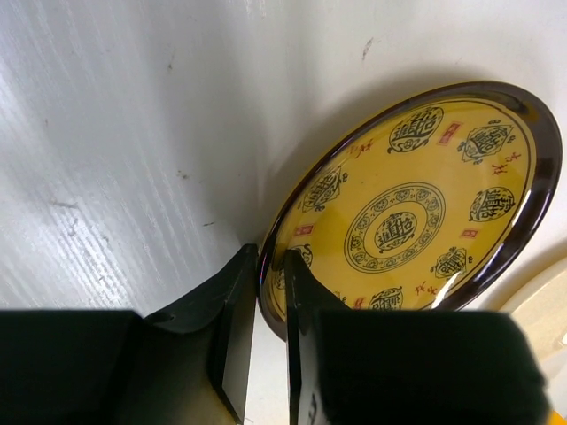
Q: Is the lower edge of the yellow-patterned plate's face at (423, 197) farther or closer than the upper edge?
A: Farther
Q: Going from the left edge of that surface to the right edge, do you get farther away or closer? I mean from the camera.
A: Farther away
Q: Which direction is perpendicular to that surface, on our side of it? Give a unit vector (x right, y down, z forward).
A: [0.26, 0.57, -0.78]
